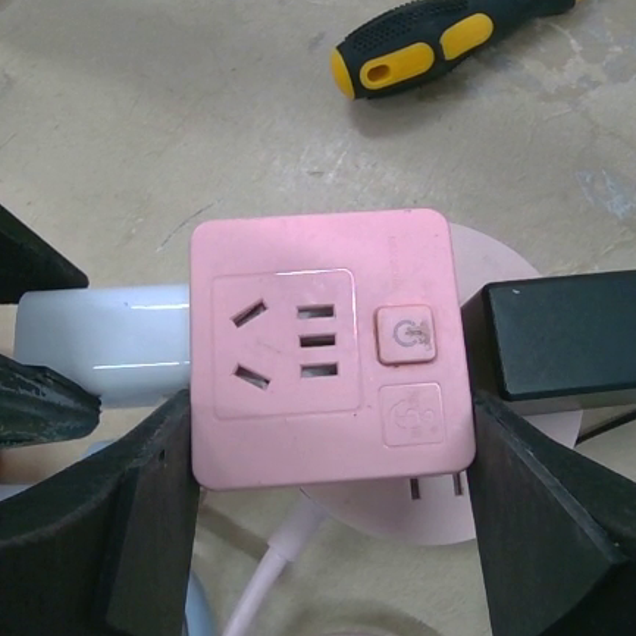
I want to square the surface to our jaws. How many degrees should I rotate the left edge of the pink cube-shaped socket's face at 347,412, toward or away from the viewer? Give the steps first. Normal (right, down, forward): [-0.03, -0.23, -0.97]
Line between the fingertips: [1.00, 0.00, -0.04]
Result: Turn it 1° away from the viewer
